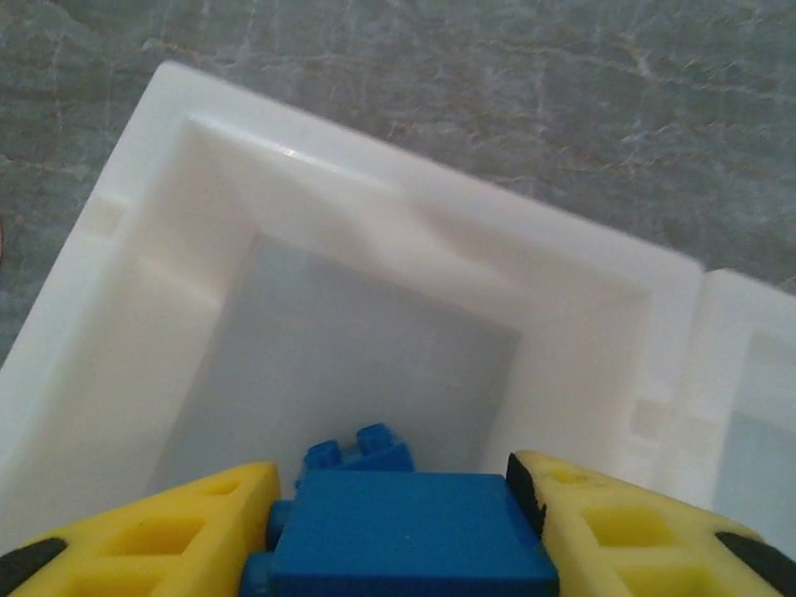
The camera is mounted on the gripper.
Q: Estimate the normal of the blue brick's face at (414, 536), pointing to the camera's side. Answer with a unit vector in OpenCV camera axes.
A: x=0.07, y=-0.99, z=-0.15
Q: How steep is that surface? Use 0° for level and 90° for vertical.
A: 70°
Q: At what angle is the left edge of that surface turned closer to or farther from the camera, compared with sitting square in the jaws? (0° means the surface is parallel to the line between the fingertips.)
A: Closer by 5°
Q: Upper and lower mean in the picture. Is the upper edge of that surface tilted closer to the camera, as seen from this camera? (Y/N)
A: N
